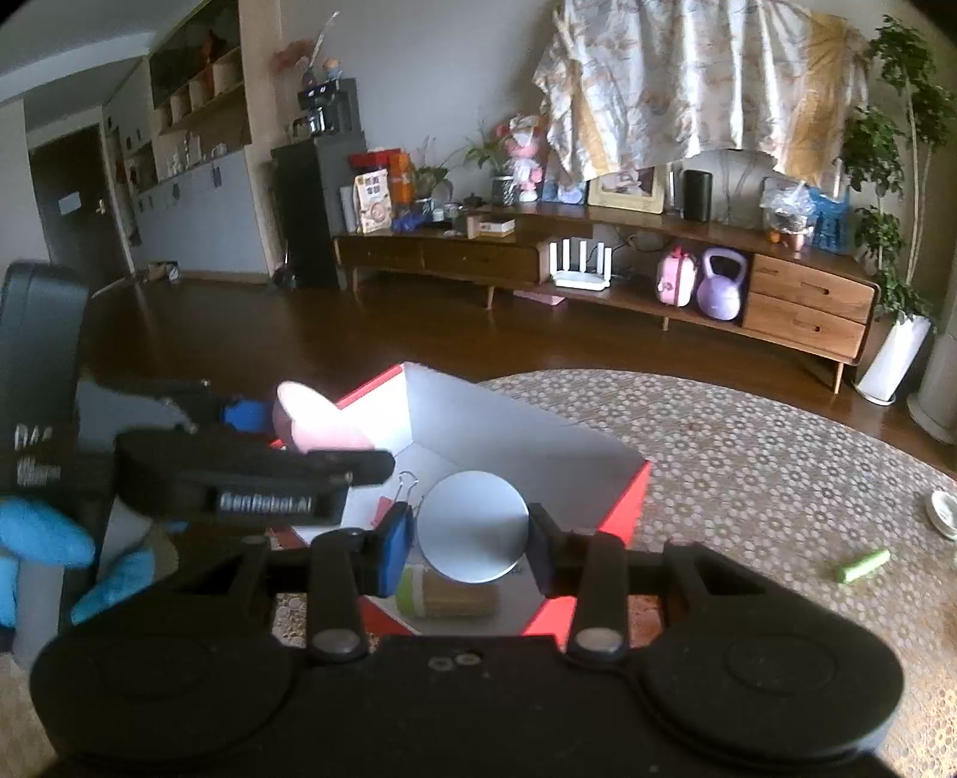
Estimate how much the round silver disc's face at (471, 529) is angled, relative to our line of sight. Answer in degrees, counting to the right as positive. -9
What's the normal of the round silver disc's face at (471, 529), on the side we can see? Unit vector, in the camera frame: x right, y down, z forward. (-0.14, -0.39, -0.91)
